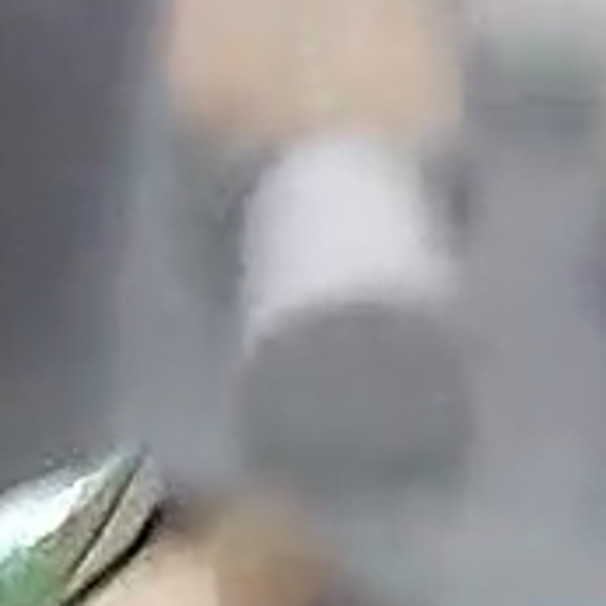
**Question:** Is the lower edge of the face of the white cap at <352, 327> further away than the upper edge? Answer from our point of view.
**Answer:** Yes.

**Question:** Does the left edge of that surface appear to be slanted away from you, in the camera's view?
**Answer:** Yes.

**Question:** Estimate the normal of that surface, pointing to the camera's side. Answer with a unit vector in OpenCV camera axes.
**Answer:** [-0.37, 0.65, -0.66]

